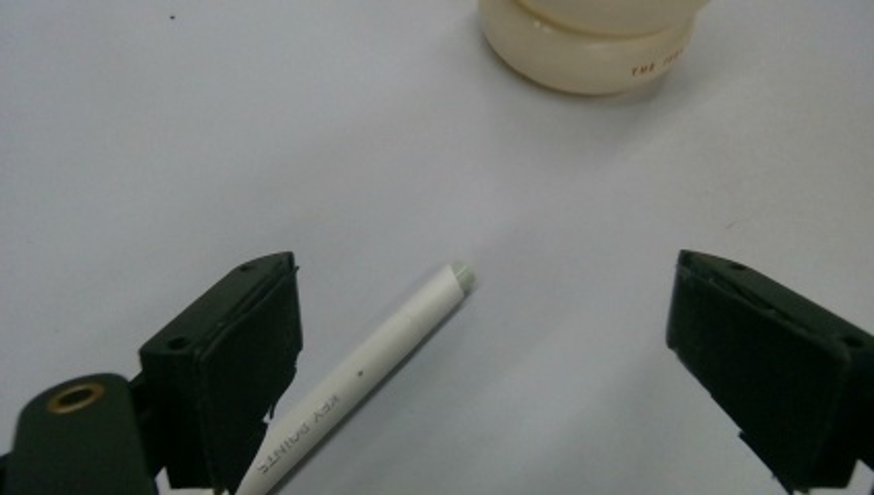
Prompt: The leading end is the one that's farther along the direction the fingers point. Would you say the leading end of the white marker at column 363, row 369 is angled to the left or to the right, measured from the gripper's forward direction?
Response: right

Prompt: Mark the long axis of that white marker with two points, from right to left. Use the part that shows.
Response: column 468, row 269 and column 237, row 491

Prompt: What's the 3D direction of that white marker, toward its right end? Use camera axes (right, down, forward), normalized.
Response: x=0.69, y=-0.62, z=0.37

